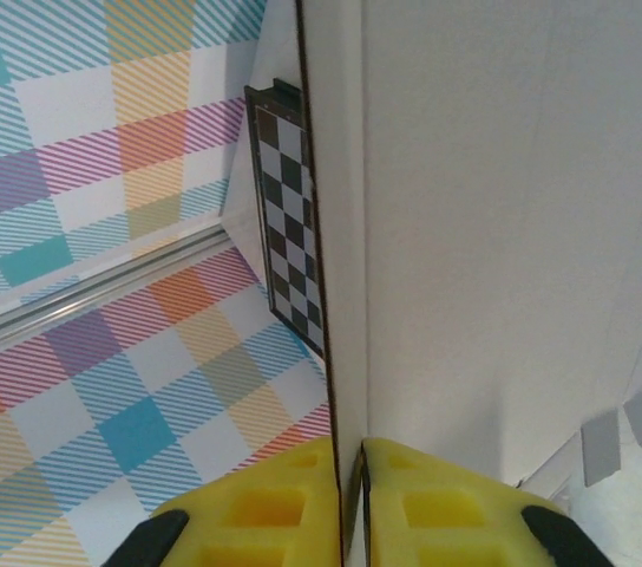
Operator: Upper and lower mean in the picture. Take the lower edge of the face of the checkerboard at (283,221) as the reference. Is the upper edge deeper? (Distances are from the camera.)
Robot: No
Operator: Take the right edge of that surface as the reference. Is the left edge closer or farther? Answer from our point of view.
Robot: Farther
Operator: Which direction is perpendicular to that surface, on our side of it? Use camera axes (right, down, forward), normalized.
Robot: x=-0.76, y=0.43, z=-0.48
